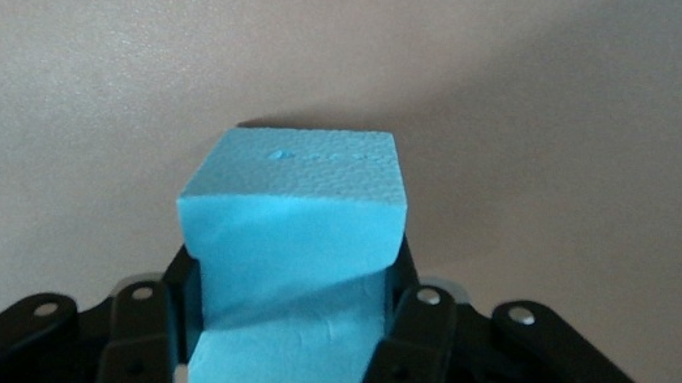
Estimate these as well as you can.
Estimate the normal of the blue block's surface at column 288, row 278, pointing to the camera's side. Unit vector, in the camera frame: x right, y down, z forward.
(-0.03, 0.41, -0.91)

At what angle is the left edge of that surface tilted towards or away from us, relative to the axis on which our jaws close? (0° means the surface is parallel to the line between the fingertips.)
3 degrees away

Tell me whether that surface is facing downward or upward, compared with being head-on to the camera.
down

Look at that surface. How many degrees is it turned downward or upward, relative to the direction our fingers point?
6 degrees down

